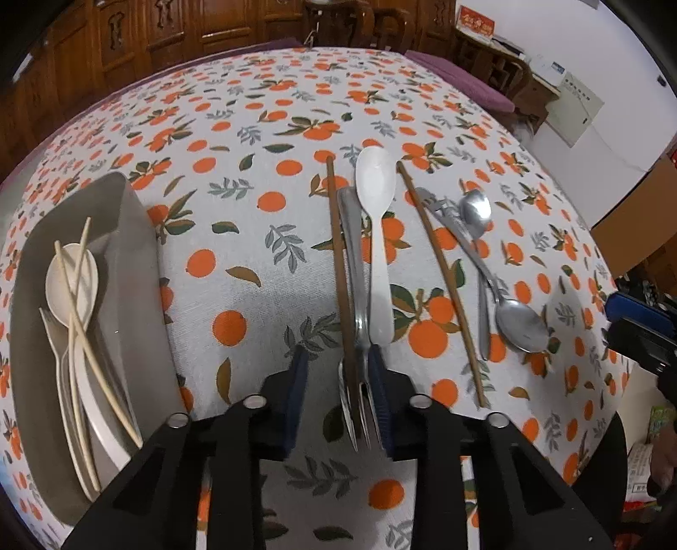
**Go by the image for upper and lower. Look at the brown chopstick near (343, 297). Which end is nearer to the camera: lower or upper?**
Lower.

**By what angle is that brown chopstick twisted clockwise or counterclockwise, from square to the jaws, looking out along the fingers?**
Counterclockwise by 7°.

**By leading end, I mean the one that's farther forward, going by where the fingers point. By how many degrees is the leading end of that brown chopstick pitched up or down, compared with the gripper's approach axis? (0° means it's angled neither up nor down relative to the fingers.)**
Up by 51°.

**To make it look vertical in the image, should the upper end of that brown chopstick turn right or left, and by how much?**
Turn it right by 6°.

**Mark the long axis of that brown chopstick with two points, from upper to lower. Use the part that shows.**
(328, 156) and (357, 437)

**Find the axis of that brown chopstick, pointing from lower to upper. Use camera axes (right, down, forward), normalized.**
(-0.09, -0.89, 0.44)

